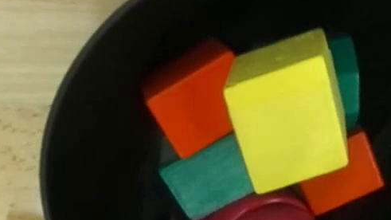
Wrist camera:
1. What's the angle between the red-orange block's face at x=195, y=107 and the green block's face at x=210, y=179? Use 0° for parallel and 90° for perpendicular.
10 degrees
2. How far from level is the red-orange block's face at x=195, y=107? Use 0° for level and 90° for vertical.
3 degrees
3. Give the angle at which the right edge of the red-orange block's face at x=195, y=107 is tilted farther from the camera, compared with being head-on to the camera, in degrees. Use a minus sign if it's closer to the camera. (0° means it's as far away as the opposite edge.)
5
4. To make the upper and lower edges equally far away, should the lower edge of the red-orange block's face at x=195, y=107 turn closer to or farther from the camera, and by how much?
turn it 22 degrees closer to the camera
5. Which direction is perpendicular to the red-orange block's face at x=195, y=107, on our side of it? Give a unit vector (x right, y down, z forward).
[0.07, 0.38, -0.92]
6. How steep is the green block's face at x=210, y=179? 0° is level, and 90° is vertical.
7 degrees
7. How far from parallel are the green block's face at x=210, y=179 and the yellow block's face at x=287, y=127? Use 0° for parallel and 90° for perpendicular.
4 degrees
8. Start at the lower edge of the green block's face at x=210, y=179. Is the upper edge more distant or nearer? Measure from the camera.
nearer
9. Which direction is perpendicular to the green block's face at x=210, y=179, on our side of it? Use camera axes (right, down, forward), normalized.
[-0.07, 0.29, -0.95]
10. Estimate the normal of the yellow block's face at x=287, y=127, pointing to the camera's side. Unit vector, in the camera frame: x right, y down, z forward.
[-0.06, 0.37, -0.93]
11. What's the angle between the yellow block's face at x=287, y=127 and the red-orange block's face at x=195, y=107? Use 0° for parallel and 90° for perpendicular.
8 degrees
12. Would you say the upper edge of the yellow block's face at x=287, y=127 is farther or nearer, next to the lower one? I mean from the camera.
nearer
